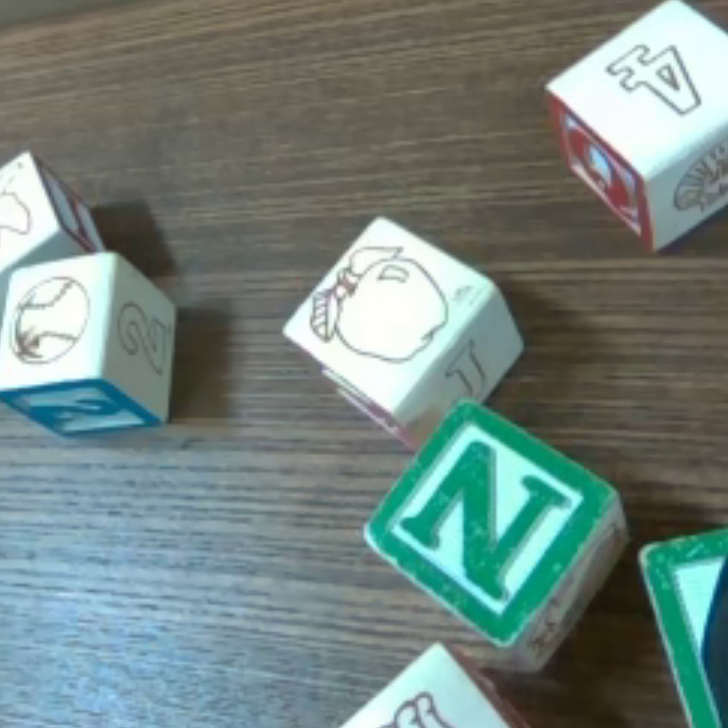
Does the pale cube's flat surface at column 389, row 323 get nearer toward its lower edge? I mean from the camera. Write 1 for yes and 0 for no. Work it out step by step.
Normal (right, down, forward): x=-0.29, y=-0.38, z=-0.88
Result: 1
